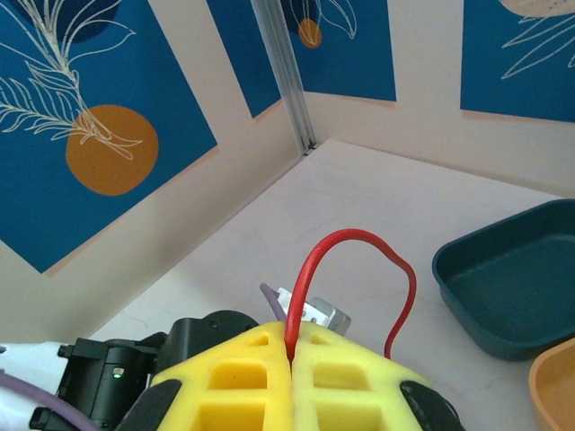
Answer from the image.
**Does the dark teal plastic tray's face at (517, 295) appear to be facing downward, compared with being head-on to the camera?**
Nope.

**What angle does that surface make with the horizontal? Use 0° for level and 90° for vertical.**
0 degrees.

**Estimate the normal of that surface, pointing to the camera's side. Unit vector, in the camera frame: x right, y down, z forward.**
[-0.28, -0.71, -0.64]

